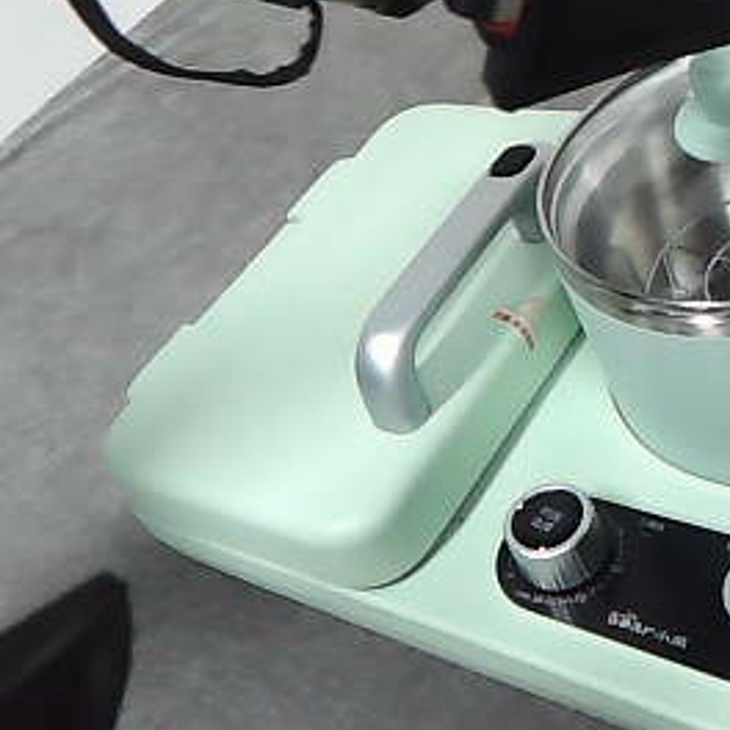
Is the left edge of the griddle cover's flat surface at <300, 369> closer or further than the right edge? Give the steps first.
Normal (right, down, forward): x=-0.40, y=-0.67, z=-0.63
Result: Further.
